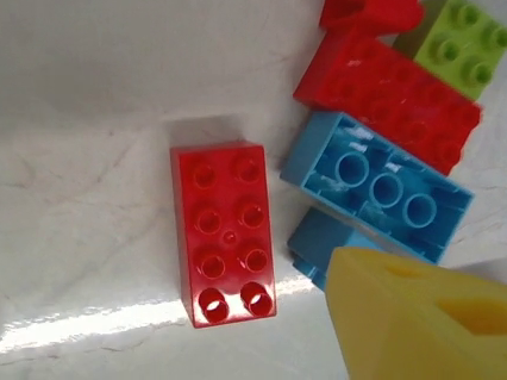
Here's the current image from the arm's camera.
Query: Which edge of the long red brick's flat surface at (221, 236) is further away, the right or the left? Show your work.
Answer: Normal (right, down, forward): [0.35, 0.20, -0.92]
Result: Right.
